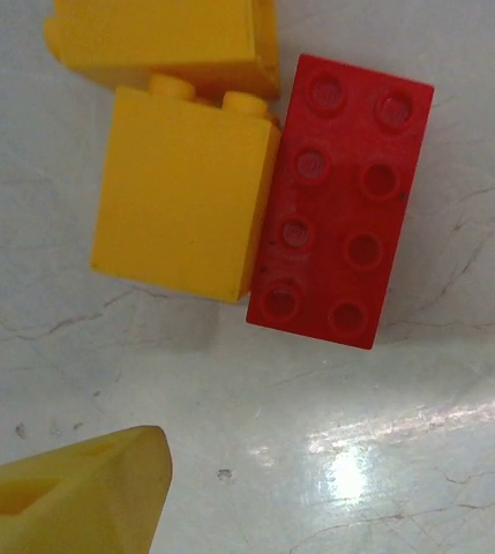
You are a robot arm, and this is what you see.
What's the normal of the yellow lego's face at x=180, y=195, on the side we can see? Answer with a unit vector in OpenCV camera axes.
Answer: (-0.23, 0.16, -0.96)
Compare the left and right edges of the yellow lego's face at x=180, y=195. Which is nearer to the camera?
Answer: the right edge
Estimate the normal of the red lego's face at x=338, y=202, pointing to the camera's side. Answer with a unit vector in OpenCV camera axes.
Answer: (-0.21, 0.17, -0.96)
